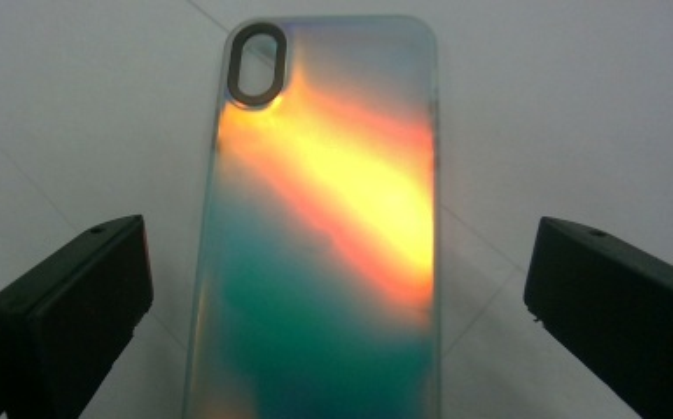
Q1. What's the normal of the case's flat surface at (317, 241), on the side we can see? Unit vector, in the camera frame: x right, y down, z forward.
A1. [0.01, -0.20, -0.98]

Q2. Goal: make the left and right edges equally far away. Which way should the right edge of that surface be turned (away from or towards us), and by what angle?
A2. Turn it away from us by 2°.

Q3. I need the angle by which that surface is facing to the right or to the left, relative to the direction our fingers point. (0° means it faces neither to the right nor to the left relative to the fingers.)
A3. To the left by 6°.

